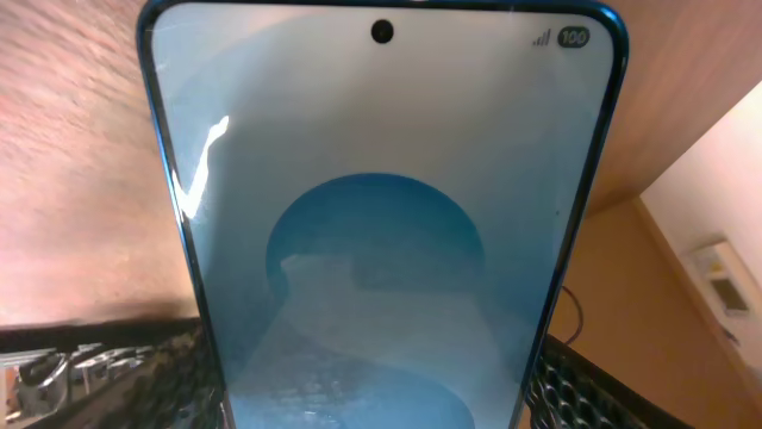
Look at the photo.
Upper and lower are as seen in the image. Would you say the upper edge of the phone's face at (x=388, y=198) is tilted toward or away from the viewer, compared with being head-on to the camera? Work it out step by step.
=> Normal (right, down, forward): x=-0.02, y=0.44, z=-0.90
Result: toward the viewer
